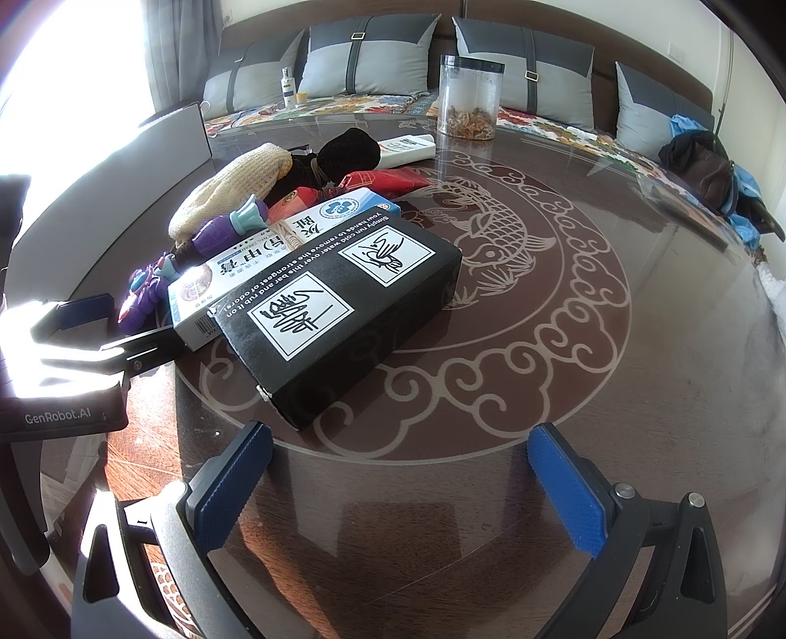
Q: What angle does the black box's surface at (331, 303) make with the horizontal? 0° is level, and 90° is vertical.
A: 2°
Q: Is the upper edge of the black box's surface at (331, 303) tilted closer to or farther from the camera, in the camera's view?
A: farther
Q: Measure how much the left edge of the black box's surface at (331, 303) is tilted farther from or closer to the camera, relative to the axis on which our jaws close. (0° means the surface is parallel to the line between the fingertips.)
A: closer by 2°
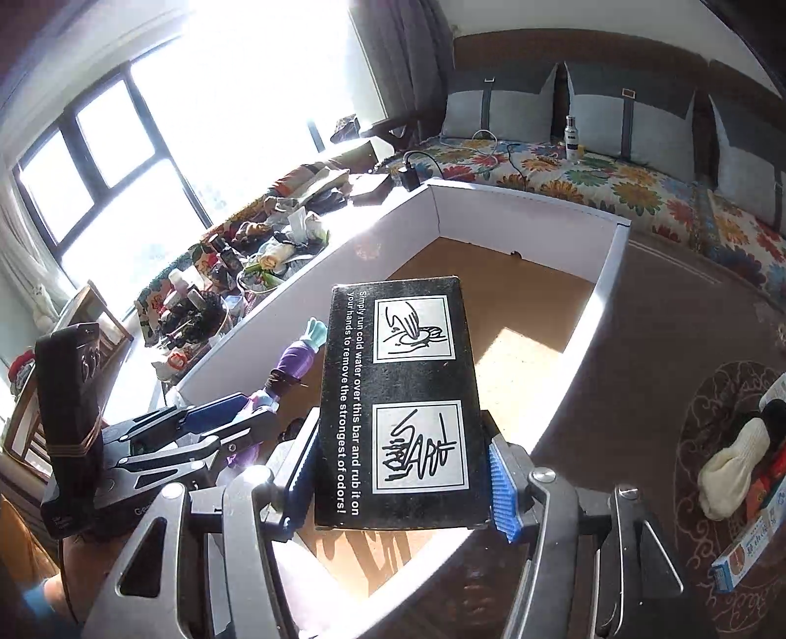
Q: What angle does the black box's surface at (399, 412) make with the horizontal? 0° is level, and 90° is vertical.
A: 14°
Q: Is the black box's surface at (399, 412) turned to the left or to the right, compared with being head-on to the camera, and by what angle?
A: left by 4°
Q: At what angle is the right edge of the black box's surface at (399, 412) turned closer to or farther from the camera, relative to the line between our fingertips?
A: closer by 4°
